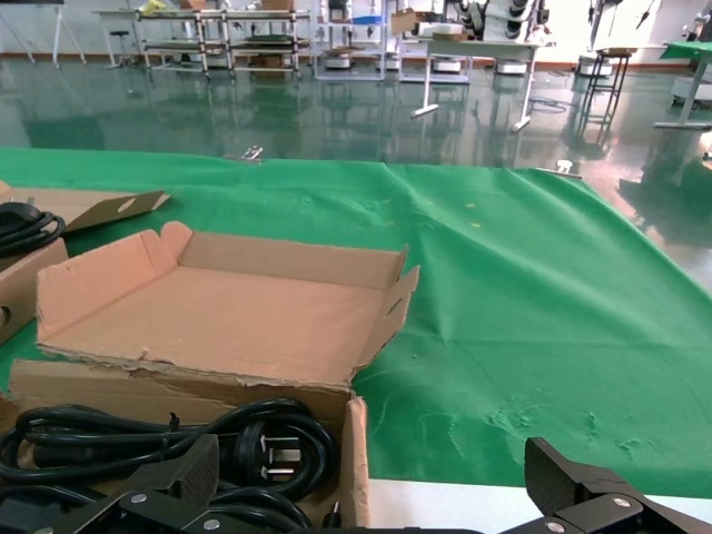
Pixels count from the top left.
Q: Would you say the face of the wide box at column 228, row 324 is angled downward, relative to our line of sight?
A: no
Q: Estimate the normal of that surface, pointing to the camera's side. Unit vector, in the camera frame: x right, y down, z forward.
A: (0.05, -0.93, -0.36)
